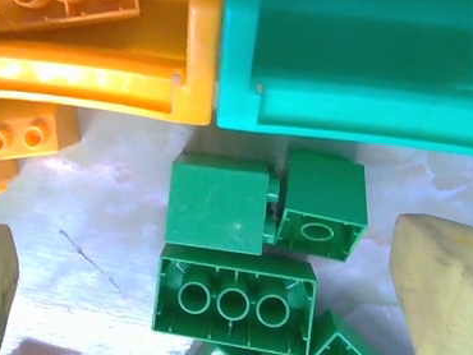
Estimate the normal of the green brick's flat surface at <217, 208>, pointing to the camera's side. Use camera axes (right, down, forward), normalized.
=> x=-0.01, y=0.19, z=-0.98
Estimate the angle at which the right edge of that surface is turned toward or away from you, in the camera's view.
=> 3° toward me
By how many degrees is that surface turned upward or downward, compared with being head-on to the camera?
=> 14° downward
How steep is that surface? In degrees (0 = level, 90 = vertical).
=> 2°
